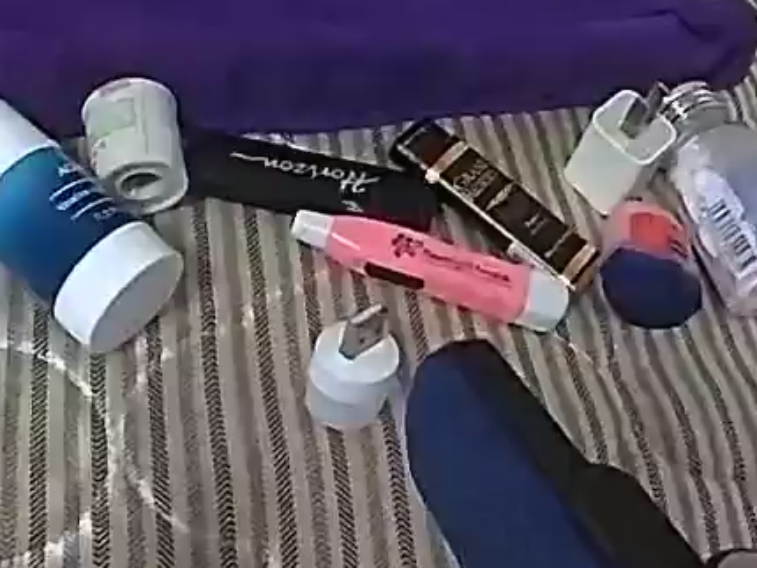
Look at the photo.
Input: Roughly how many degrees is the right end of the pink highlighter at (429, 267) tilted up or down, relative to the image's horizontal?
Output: 18° down.
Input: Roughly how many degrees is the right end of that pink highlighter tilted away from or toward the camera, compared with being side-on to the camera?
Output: 7° away from the camera.
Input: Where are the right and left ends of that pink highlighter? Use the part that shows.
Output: (566, 311) and (292, 221)
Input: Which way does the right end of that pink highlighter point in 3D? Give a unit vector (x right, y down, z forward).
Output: [0.94, 0.32, 0.08]
